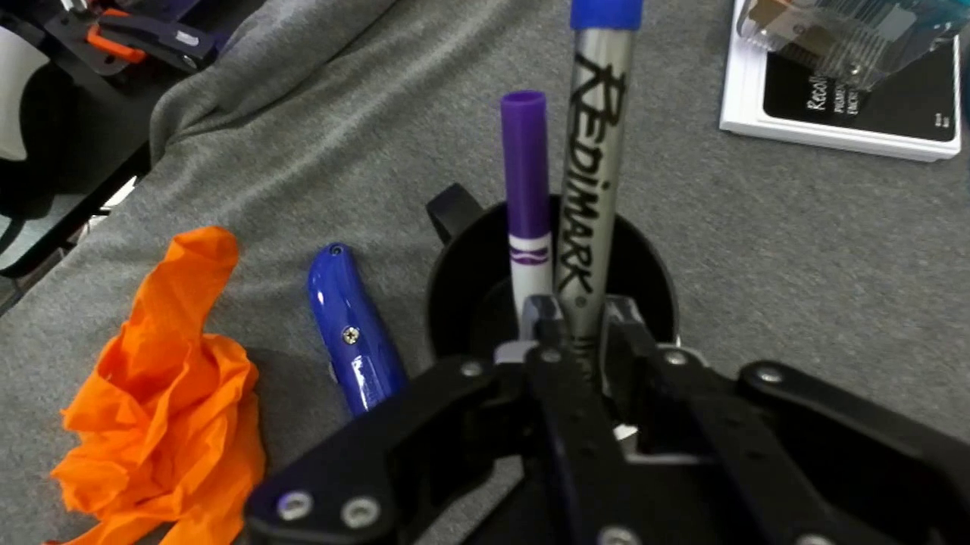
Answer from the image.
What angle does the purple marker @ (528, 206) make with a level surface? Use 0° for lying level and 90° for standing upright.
49 degrees
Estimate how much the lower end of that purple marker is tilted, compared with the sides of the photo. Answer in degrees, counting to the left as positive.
-3
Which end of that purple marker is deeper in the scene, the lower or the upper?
the lower end
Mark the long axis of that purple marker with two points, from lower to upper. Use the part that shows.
(534, 316) and (522, 91)
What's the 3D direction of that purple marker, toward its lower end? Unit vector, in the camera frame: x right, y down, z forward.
(0.09, 0.84, 0.54)
